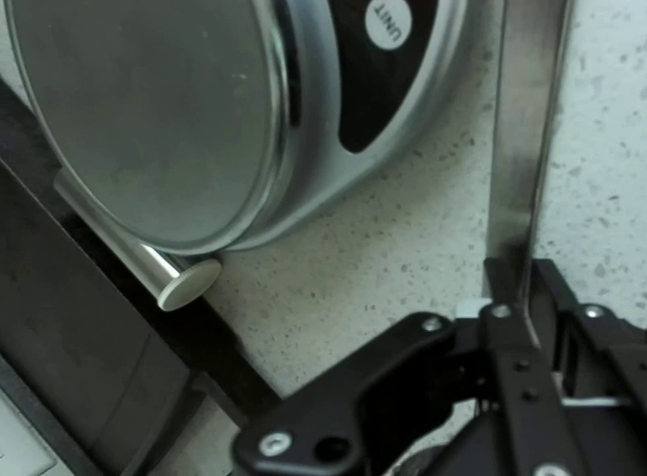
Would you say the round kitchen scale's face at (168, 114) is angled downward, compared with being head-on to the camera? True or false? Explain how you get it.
Normal (right, down, forward): [-0.60, 0.33, -0.73]
Result: True.
